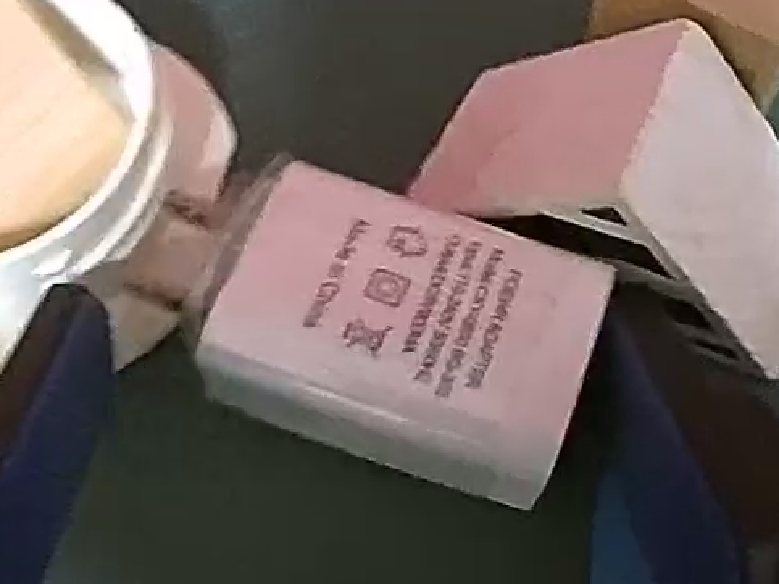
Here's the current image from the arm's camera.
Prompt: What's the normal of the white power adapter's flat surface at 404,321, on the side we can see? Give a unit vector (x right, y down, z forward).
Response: (0.00, -0.32, -0.95)

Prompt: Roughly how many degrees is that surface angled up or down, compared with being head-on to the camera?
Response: Up by 17°.

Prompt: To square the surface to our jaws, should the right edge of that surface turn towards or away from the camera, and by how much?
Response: Turn it away from the camera by 3°.

